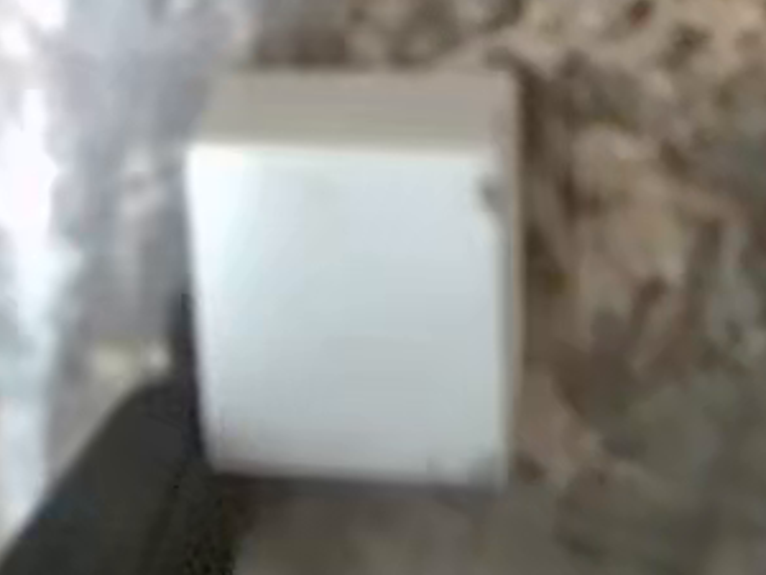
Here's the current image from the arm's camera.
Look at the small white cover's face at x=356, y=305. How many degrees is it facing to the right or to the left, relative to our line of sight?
8° left
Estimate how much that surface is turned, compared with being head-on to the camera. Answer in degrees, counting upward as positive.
-38
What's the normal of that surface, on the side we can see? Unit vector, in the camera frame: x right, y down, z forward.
[-0.10, 0.61, -0.79]
